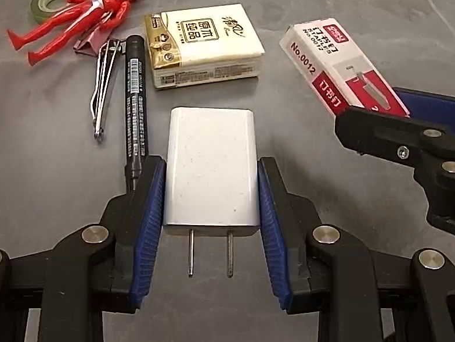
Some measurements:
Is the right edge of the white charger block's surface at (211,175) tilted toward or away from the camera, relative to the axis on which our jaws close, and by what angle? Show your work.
Normal (right, down, forward): (0.12, -0.34, -0.93)
Line between the fingertips: (1.00, 0.00, 0.06)
Result: away from the camera by 4 degrees
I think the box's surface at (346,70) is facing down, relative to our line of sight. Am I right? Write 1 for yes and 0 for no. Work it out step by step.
Normal (right, down, forward): (0.34, -0.40, -0.85)
Result: 0
